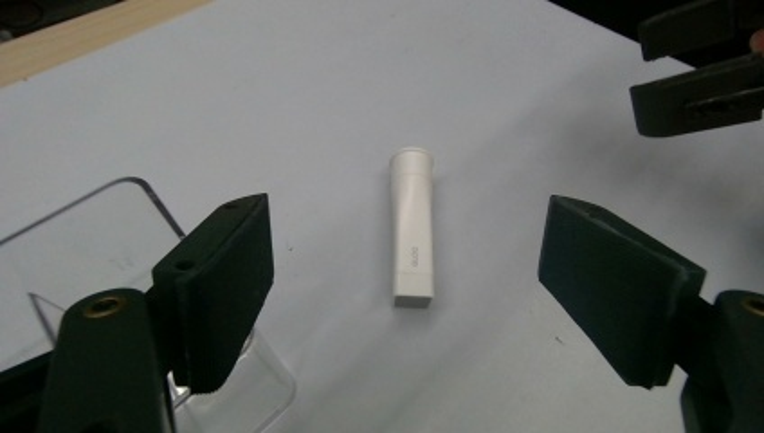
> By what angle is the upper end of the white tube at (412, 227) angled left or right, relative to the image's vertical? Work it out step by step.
Ends: upper (410, 148); lower (415, 307)
Result: 2 degrees left
